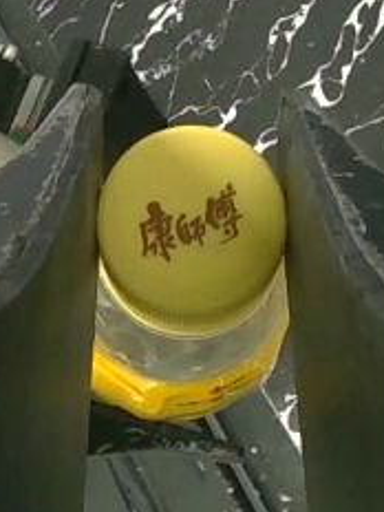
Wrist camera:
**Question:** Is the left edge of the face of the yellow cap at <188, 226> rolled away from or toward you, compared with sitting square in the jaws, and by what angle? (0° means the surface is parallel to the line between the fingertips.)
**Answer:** 7 degrees toward

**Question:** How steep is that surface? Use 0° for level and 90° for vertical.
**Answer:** 43 degrees

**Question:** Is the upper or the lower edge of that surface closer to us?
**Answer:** lower

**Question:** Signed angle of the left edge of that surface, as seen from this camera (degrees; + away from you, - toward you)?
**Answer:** -5

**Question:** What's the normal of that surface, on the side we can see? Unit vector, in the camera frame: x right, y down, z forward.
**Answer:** [0.10, -0.15, -0.98]

